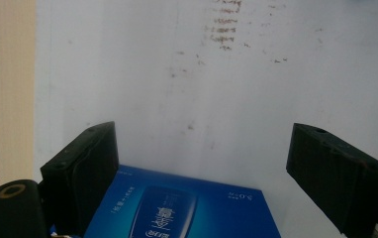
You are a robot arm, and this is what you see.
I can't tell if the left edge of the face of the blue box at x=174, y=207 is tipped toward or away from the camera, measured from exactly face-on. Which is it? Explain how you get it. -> Normal (right, down, forward): x=0.15, y=-0.97, z=-0.21
Result: toward
